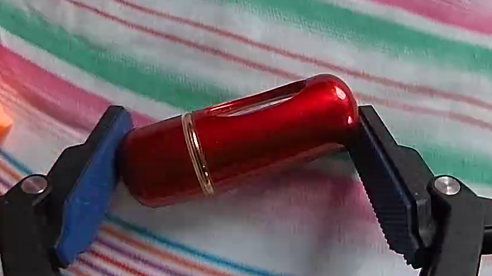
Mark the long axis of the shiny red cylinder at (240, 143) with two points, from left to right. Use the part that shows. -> (121, 177) and (355, 100)
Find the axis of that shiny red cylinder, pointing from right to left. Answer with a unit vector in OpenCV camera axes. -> [-0.95, 0.32, -0.03]
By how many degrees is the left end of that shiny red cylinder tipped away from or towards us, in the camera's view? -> towards by 1 degree
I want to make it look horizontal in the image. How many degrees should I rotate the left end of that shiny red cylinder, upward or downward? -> turn it up by 18 degrees
